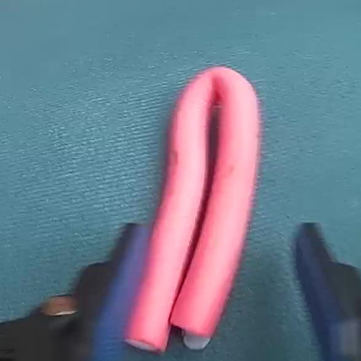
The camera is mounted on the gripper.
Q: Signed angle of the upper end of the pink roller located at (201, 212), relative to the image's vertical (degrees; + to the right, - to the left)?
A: 11
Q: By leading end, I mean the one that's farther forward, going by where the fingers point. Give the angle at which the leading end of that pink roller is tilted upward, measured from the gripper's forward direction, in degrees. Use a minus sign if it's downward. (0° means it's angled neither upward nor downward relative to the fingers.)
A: 39
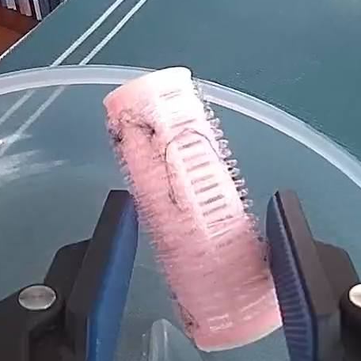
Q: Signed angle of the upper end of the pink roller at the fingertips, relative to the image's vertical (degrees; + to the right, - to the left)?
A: -22
